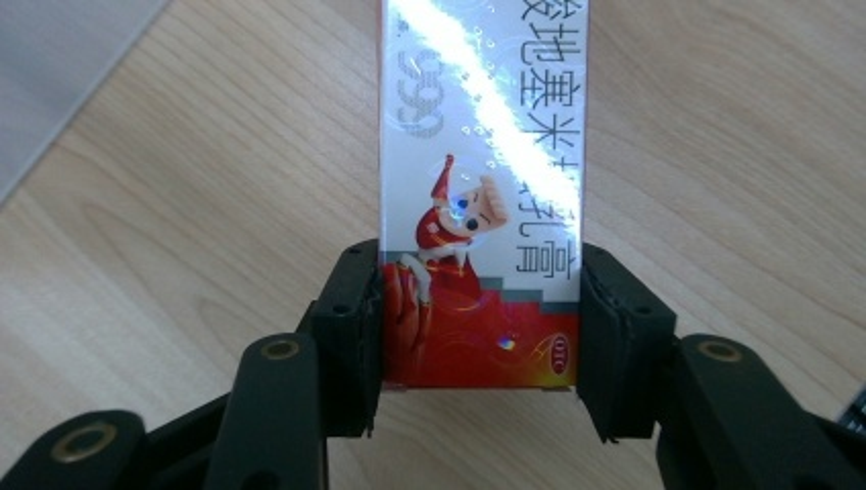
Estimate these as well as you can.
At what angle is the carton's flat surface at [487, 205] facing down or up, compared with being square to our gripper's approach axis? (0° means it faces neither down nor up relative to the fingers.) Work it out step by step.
Normal (right, down, forward): x=-0.02, y=0.06, z=-1.00
Fingers: x=-0.01, y=-0.30, z=0.96
Result: up by 14 degrees
